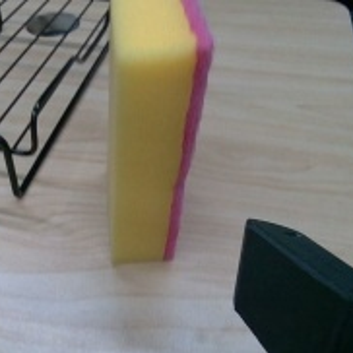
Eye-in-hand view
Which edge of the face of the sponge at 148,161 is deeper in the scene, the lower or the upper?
lower
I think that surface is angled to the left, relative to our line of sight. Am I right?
no
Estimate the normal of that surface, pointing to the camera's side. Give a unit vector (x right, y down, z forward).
x=0.18, y=0.70, z=-0.69
